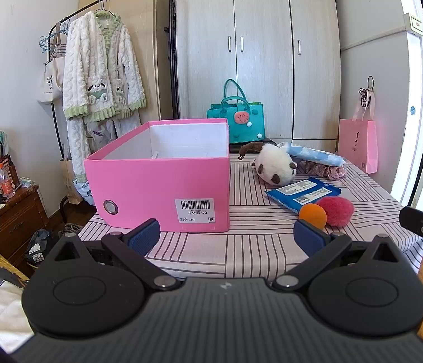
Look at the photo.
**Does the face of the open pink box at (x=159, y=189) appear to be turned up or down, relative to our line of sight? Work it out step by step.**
Normal (right, down, forward): (-0.07, 0.47, -0.88)
Result: down

